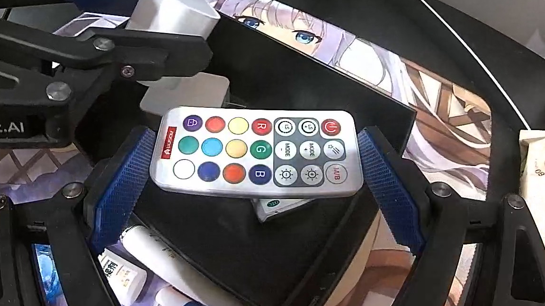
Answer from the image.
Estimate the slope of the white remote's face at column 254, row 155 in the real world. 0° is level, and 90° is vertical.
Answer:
3°
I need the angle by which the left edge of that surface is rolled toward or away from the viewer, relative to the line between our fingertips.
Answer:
0°
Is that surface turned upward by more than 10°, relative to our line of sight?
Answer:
Yes
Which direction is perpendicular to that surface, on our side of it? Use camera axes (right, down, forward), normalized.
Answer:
[0.05, -0.44, -0.90]
